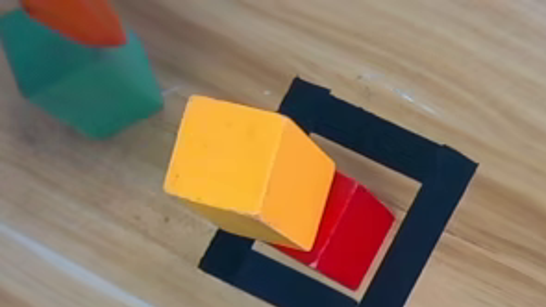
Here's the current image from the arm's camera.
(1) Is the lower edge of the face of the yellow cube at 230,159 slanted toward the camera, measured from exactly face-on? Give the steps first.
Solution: Normal (right, down, forward): [-0.49, -0.37, -0.79]
Result: Yes.
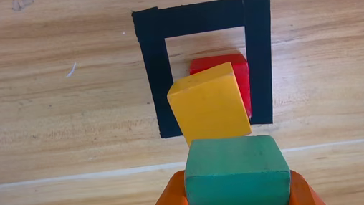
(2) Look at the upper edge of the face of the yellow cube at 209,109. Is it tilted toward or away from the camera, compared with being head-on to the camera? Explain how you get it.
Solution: Normal (right, down, forward): [-0.09, 0.29, -0.95]
Result: Toward.
